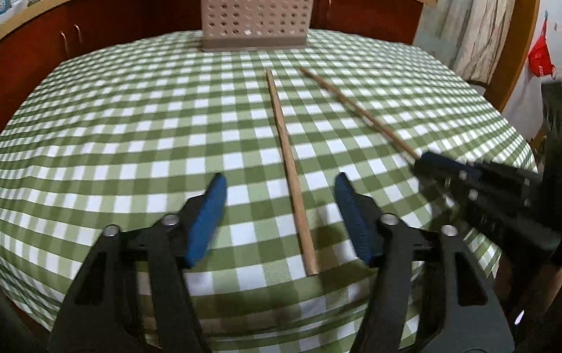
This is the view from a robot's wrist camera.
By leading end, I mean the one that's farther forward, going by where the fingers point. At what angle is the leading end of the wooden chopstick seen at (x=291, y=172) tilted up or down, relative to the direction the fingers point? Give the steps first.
Ends: upper (x=268, y=68); lower (x=313, y=275)
Axis, lower to upper (right, down, forward): [-0.14, -0.81, 0.57]
Fingers: [-0.01, -0.49, 0.87]
Result: Up by 25°
